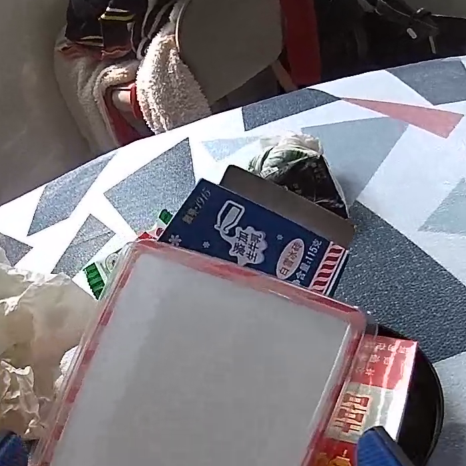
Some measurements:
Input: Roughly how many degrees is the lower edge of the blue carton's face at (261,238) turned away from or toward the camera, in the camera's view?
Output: Toward by 25°
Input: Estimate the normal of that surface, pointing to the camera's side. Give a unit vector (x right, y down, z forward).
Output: (0.07, -0.43, -0.90)
